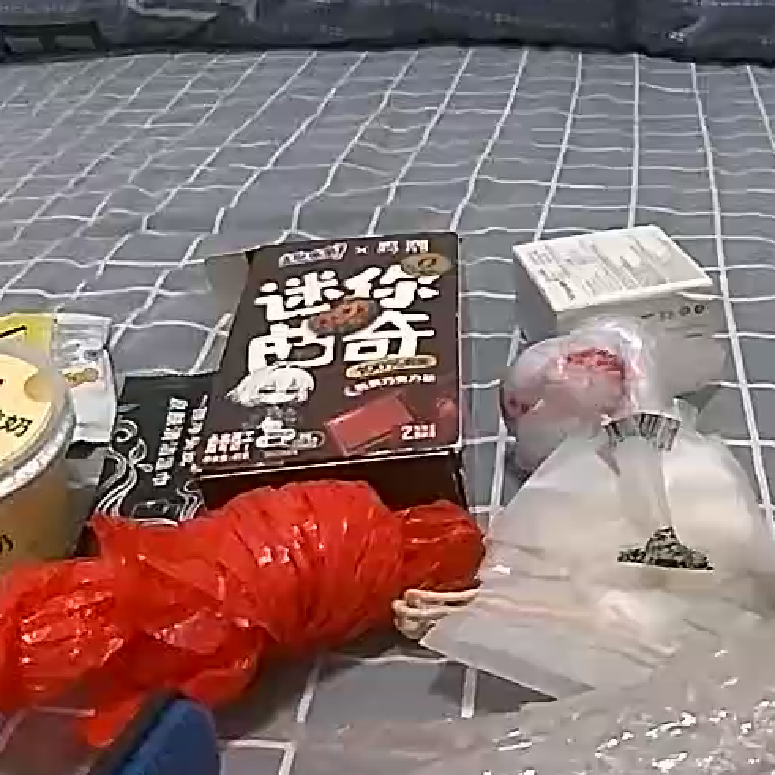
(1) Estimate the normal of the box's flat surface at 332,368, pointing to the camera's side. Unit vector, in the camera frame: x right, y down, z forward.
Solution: (-0.13, -0.80, -0.59)
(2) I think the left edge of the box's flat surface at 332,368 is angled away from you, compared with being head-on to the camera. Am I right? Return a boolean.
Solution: True
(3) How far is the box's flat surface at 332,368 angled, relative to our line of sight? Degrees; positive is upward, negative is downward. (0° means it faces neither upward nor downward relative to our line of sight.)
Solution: 55
